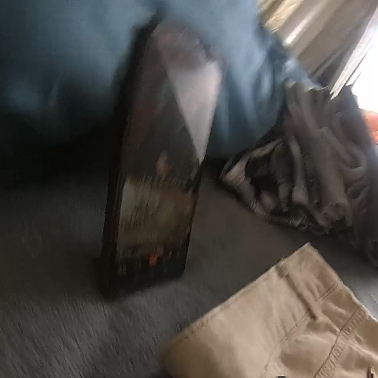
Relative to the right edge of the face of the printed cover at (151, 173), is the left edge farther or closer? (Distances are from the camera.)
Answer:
closer
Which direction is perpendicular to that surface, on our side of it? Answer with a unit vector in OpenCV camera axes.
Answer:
x=0.73, y=0.20, z=-0.65
